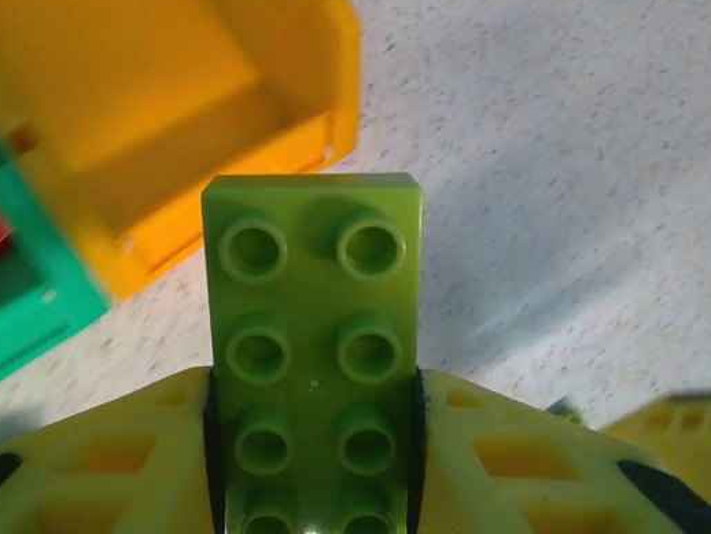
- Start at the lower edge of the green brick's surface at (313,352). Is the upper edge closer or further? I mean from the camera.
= Closer
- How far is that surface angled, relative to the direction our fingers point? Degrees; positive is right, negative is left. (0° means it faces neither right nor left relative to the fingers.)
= 1
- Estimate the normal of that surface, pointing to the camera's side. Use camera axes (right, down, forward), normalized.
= (0.08, 0.31, -0.95)
